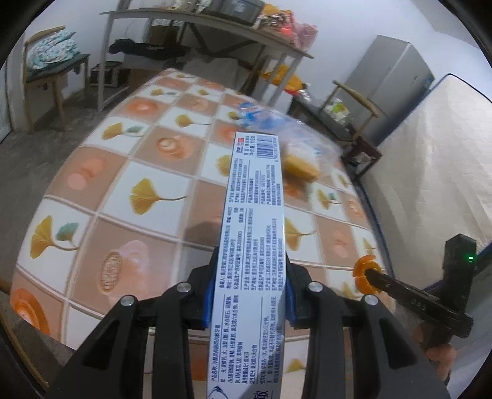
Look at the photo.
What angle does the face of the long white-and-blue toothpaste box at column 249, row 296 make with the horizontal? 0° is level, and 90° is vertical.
20 degrees
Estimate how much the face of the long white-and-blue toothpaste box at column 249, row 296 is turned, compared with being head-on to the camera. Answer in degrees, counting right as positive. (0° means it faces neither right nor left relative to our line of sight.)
6
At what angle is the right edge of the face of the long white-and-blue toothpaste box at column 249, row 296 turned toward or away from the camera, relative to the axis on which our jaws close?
Away from the camera by 4 degrees
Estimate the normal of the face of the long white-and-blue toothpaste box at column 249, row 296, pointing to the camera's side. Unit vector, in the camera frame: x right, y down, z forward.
(0.09, -0.59, -0.80)
